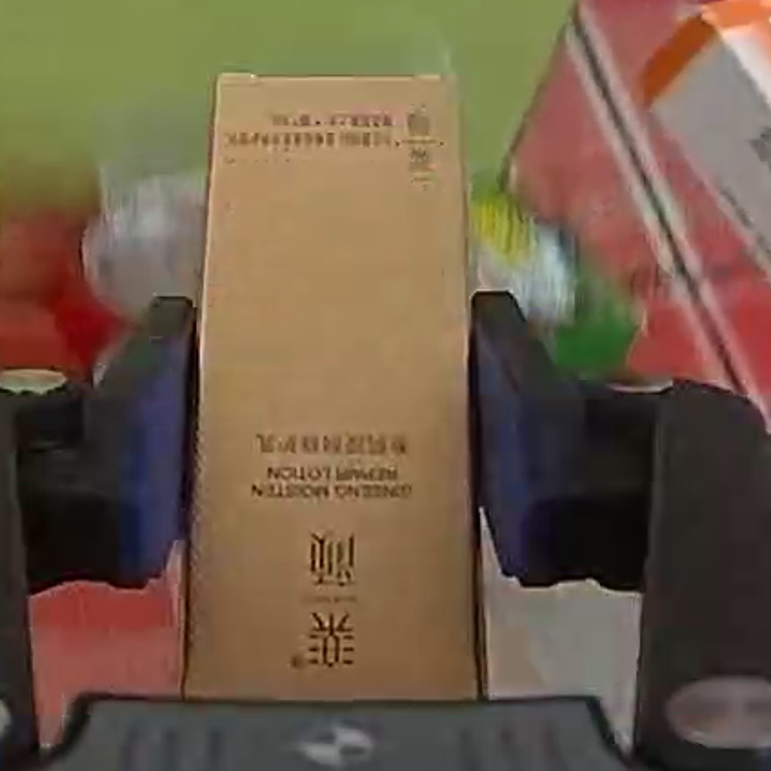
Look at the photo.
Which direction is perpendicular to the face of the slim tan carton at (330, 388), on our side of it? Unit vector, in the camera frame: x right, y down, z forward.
[0.03, -0.42, -0.91]

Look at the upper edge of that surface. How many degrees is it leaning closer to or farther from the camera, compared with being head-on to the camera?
farther from the camera by 25°

